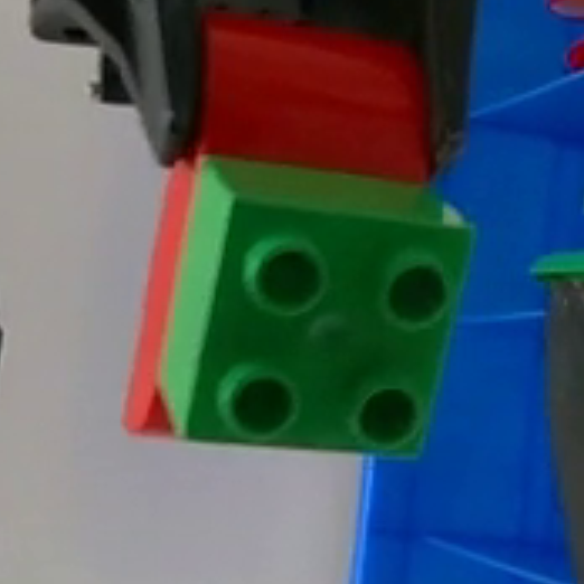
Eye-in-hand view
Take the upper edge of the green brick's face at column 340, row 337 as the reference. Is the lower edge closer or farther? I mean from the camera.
farther
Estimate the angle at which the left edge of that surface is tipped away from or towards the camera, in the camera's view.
towards by 16 deg
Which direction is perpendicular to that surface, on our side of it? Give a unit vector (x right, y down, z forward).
x=0.23, y=0.30, z=-0.93
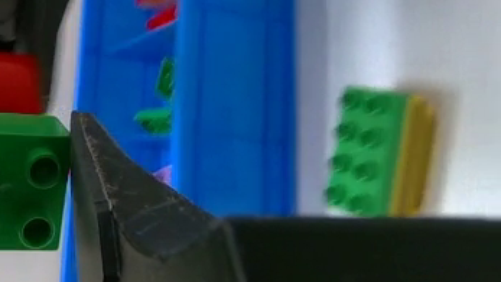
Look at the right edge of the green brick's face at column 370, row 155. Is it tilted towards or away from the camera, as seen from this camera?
towards
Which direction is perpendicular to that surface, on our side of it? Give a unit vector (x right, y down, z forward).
x=-0.77, y=-0.06, z=-0.64
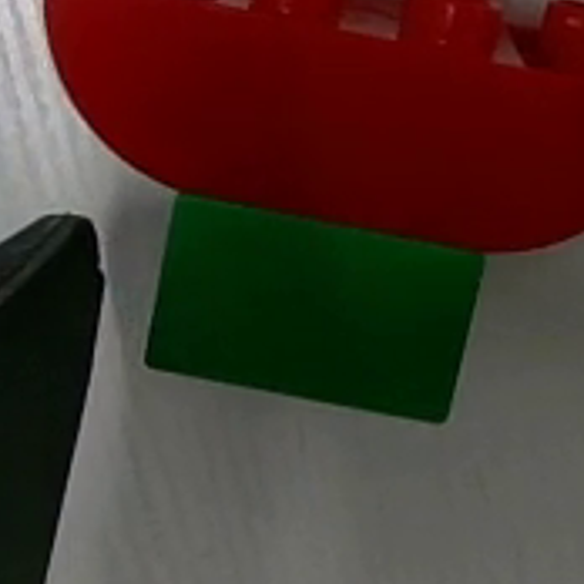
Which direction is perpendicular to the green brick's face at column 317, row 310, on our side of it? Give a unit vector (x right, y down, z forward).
x=-0.08, y=0.36, z=-0.93
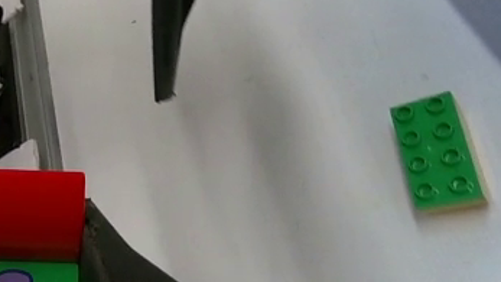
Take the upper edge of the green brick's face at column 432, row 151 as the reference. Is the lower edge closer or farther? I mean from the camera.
closer
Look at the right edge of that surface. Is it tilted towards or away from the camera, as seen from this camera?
towards
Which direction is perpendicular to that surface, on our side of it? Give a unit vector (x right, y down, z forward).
x=-0.43, y=-0.34, z=-0.84
